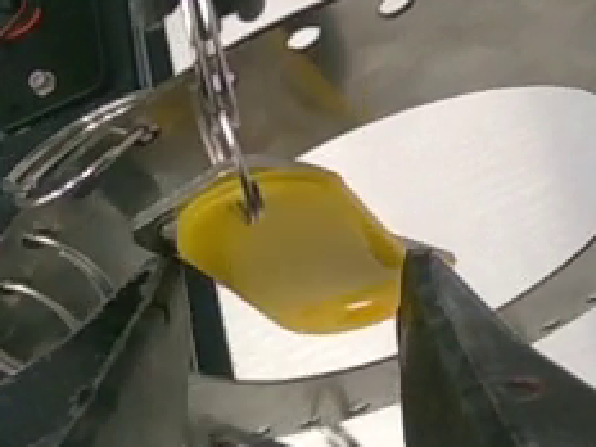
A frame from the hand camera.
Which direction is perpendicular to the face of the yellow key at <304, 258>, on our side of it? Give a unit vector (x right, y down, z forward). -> [0.13, 0.74, -0.67]
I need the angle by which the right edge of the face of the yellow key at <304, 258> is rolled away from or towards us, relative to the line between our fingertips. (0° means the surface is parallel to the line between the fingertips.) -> 8° away.
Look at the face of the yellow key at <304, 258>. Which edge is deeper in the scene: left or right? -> Right.
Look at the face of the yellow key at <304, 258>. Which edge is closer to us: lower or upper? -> Upper.
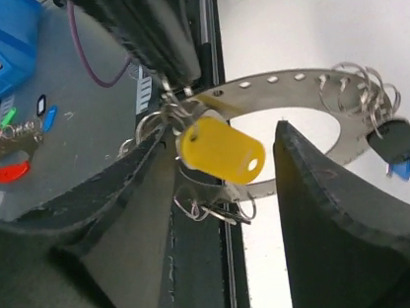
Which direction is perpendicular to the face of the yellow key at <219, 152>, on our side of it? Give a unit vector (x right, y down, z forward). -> [0.49, 0.39, -0.78]
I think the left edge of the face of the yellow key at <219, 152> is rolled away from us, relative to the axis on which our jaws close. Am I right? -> No.
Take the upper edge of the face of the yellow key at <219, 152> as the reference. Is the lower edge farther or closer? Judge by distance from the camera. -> Farther.
